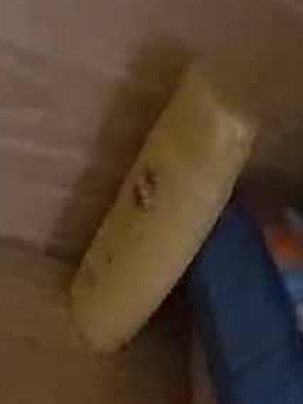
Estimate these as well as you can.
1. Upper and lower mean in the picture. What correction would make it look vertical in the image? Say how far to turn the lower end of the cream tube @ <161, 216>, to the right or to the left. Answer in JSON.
{"turn": "right", "degrees": 29}
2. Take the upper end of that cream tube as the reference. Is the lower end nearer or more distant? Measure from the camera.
more distant
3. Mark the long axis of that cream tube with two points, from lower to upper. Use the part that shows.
<85, 344> and <226, 84>
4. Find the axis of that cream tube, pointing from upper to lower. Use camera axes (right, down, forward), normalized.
[-0.46, 0.77, 0.45]
